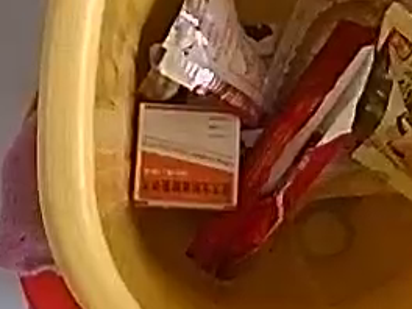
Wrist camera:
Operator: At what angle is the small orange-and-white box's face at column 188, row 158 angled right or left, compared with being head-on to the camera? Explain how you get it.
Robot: Normal (right, down, forward): [0.17, -0.12, -0.98]
Result: 9° right.
